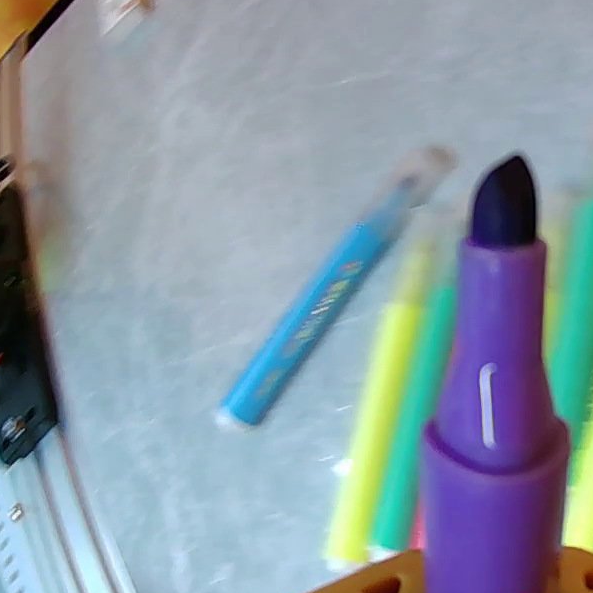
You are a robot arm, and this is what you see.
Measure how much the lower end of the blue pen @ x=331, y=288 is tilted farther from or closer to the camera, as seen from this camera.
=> 1 degree farther
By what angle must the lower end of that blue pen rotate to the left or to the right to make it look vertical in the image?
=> turn it 37 degrees right
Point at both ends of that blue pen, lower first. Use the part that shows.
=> x=227, y=430 and x=441, y=146
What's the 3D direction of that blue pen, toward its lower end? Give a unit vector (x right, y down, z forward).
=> (-0.61, 0.79, 0.06)
